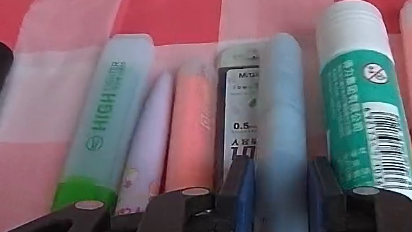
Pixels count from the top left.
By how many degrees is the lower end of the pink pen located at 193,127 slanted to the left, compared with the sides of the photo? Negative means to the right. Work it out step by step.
Ends: lower 189,193; upper 199,61
Result: 4
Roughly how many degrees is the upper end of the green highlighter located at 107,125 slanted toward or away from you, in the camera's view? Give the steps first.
Ends: upper 137,31; lower 81,219
Axis, lower to upper (right, down, forward): x=0.13, y=-0.80, z=0.59
Result: 34 degrees away.
